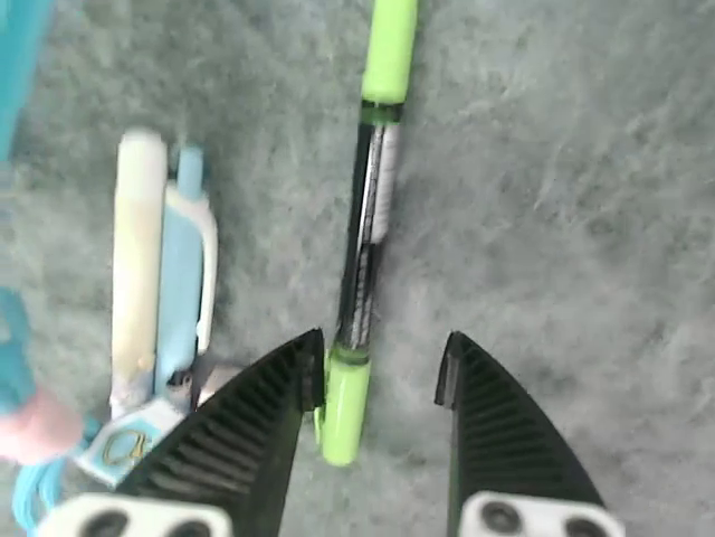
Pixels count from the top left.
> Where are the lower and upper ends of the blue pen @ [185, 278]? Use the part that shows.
[174, 412] and [195, 147]
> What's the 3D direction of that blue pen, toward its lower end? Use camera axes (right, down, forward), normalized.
x=-0.20, y=0.91, z=0.37
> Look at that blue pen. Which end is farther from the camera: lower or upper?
The lower end
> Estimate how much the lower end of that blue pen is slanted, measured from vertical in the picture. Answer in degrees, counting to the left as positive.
5
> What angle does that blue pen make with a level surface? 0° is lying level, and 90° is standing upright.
3 degrees
